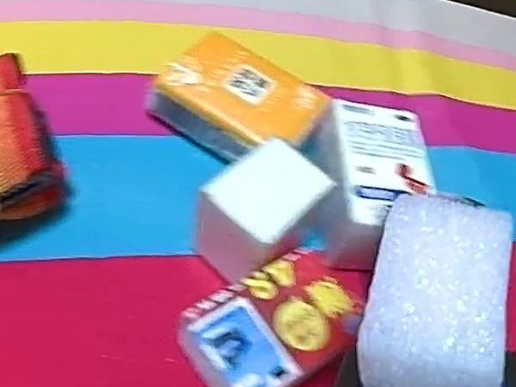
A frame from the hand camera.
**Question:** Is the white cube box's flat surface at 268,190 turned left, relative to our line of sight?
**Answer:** No

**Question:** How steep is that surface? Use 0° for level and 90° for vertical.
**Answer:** 1 degree

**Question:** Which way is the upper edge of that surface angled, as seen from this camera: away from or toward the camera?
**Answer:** Away

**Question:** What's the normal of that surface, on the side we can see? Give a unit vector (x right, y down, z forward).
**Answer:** [0.18, -0.57, -0.80]

